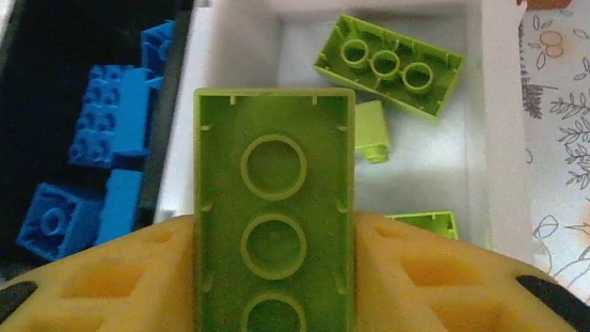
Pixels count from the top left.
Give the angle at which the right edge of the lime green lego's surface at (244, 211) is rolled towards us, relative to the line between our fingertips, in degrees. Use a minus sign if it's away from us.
3
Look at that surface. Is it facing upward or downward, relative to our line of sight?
Down.
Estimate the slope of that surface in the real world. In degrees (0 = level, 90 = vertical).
24 degrees.
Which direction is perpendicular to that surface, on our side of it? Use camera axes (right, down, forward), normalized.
(0.01, 0.15, -0.99)
